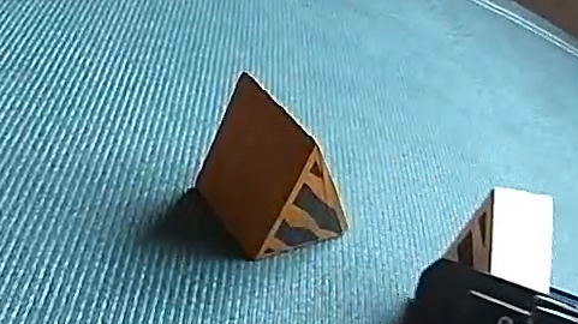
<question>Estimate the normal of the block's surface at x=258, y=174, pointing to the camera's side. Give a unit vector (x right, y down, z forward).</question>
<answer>(-0.68, 0.15, -0.72)</answer>
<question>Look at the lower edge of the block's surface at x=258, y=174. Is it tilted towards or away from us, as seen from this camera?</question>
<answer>Away from us.</answer>
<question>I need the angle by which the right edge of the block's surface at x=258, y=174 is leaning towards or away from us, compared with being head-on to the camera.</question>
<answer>Towards us by 46°.</answer>
